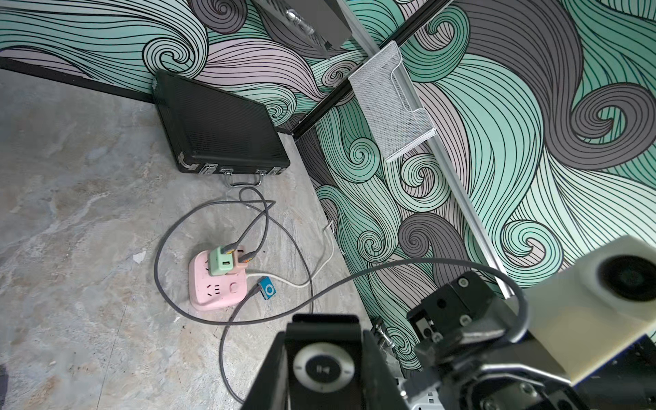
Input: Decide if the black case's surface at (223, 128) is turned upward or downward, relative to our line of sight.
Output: Up
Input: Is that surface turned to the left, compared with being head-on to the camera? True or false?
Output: False
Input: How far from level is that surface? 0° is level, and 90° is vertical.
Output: 1°
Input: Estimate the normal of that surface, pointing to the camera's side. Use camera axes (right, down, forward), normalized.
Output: (0.73, -0.44, -0.52)
